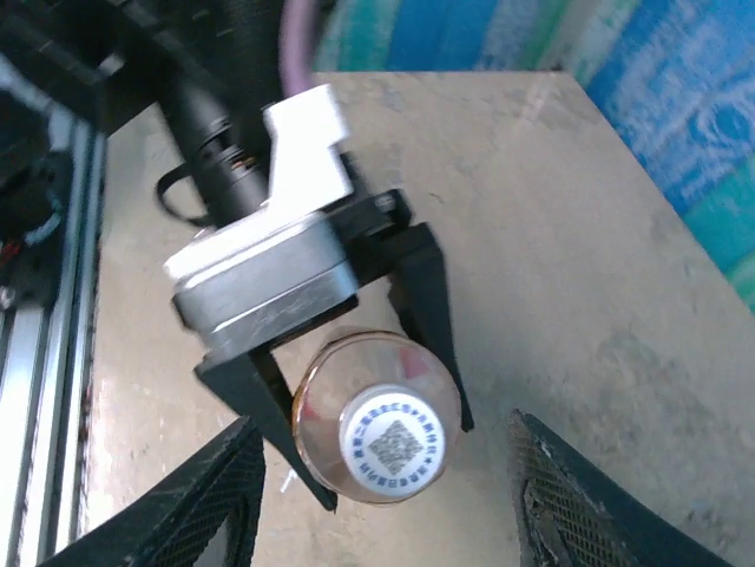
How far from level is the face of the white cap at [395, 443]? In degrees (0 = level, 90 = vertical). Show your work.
Normal (right, down, forward): (0.16, -0.04, -0.99)
Up: (0.16, -0.54, -0.83)
Result: 30 deg
